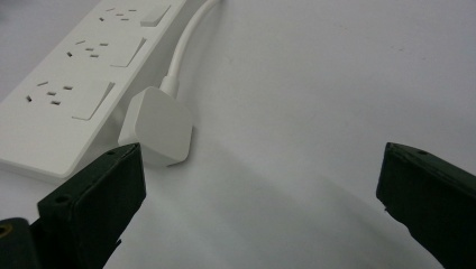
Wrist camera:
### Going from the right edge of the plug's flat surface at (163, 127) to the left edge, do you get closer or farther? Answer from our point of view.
closer

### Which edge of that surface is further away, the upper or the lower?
upper

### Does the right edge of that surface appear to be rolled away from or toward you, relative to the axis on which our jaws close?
away

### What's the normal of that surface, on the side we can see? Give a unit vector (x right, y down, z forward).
x=0.80, y=-0.25, z=-0.54

